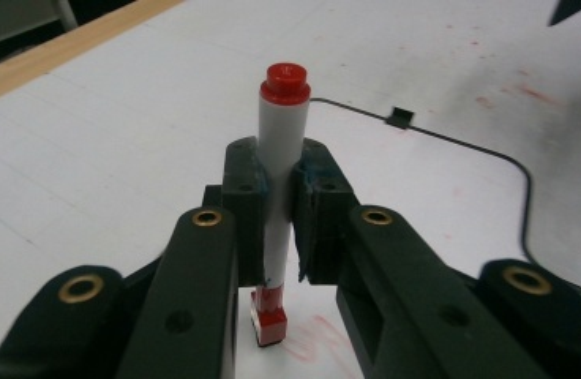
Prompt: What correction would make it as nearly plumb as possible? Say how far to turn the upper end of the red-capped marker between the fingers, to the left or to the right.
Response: Turn it 1 deg left.

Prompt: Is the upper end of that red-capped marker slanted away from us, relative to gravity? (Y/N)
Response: Y

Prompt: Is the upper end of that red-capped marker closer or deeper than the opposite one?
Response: Closer.

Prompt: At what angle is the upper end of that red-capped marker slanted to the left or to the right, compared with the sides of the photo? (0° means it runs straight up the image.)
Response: 4 deg right.

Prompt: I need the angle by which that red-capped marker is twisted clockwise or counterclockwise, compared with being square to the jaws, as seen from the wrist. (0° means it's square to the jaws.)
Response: 2 deg CW.

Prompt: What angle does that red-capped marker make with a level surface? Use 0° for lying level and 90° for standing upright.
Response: 70 deg.

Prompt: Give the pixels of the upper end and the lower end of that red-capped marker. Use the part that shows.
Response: (286, 63) and (267, 345)

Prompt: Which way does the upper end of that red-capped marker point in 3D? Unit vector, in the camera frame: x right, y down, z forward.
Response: [0.07, -0.88, -0.47]

